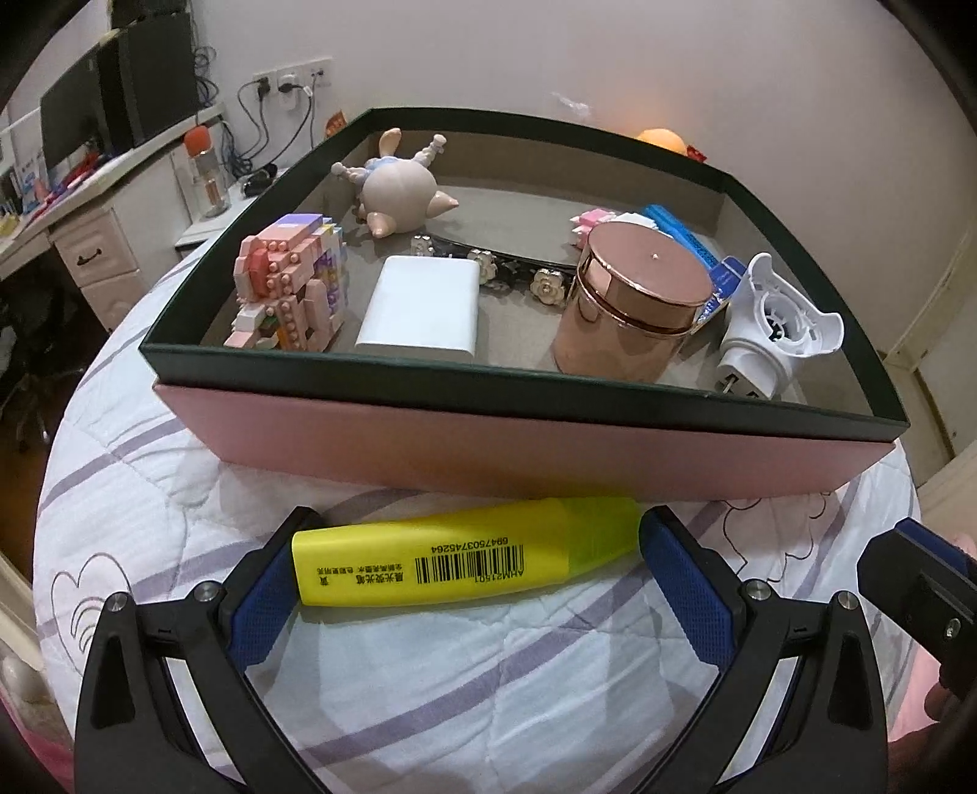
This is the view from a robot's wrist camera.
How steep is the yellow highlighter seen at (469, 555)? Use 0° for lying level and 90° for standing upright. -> 0°.
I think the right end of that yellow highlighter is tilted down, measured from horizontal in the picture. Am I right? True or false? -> False.
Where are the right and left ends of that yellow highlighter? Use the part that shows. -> (640, 512) and (294, 576)
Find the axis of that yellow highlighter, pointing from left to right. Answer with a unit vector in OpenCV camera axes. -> (0.97, -0.12, 0.22)
